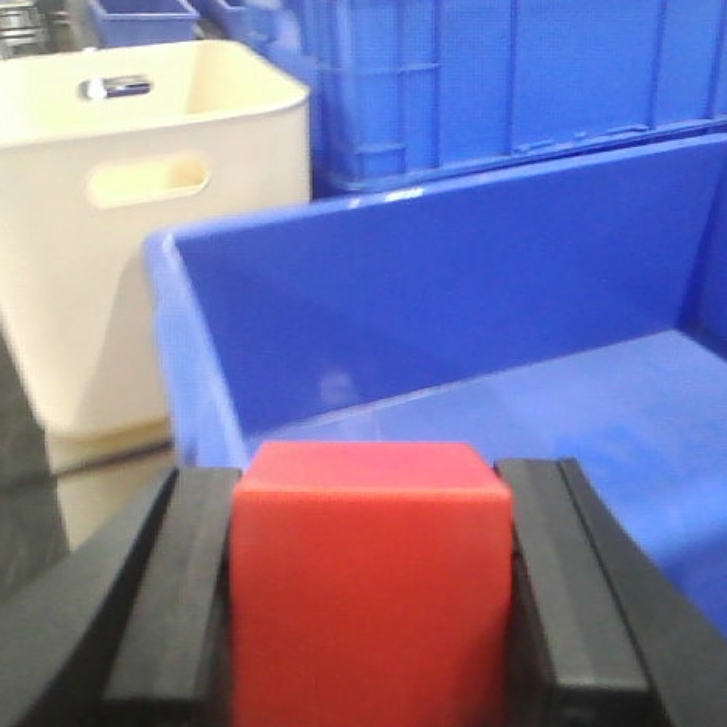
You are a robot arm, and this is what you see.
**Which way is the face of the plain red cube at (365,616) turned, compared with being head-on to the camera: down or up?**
Down

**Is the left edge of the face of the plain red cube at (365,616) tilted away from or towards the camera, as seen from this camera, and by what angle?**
0°

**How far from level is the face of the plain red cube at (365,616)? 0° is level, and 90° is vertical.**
71°

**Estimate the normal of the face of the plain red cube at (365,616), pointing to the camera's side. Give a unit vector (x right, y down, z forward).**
[0.00, 0.23, -0.97]

